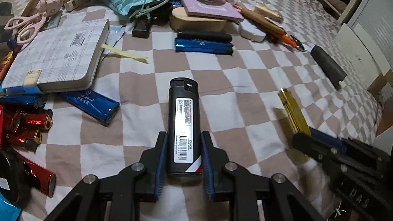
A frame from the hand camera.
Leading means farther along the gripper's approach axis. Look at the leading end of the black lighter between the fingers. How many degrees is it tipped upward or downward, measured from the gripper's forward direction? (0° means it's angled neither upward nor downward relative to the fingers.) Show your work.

Ends: upper 184,77; lower 183,176
Axis, lower to upper (right, down, forward): (-0.04, -0.91, 0.42)
Fingers: (-0.09, -0.35, 0.93)
Result: 44° upward

